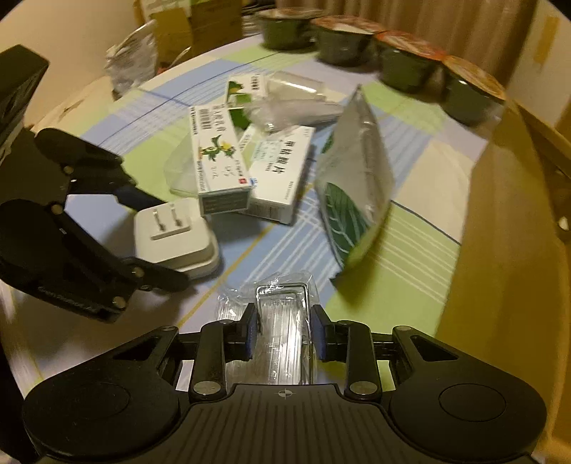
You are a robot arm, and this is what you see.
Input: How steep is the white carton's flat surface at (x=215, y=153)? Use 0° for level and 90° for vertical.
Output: 8 degrees
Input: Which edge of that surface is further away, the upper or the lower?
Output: Upper
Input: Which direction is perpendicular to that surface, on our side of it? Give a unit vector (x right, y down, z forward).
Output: [0.17, -0.58, -0.80]
